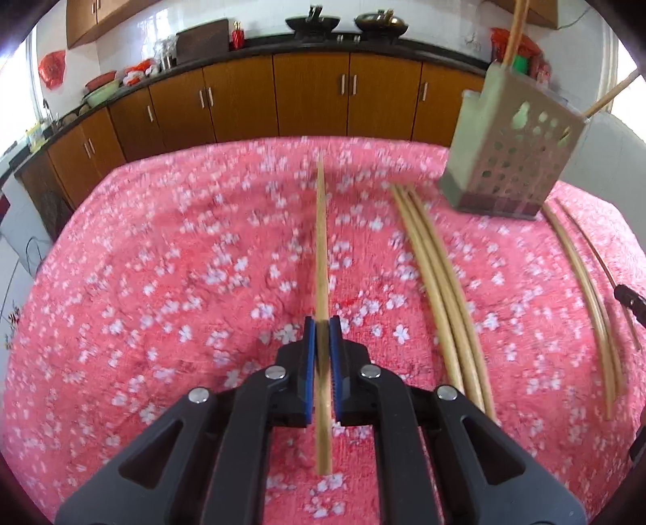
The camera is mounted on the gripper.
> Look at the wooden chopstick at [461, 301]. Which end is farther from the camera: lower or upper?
the upper end
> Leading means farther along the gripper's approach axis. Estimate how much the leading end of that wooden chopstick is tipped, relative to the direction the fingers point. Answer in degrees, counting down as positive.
-36
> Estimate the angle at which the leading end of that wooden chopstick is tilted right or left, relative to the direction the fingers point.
3 degrees left
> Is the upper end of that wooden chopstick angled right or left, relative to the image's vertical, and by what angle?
19 degrees left
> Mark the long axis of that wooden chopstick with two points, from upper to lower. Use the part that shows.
[408, 185] and [492, 422]
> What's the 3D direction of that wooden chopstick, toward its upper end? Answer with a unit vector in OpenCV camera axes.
[-0.05, -0.77, 0.63]
